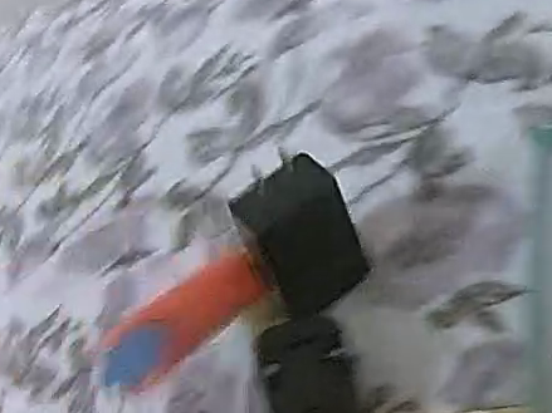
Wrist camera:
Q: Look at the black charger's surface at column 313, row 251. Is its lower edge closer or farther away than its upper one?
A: Farther away.
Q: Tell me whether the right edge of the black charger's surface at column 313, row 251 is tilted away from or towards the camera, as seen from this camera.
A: Away.
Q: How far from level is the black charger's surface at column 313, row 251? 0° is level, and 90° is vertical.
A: 83°.
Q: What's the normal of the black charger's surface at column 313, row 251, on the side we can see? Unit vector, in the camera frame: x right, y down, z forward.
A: x=0.29, y=0.41, z=-0.87
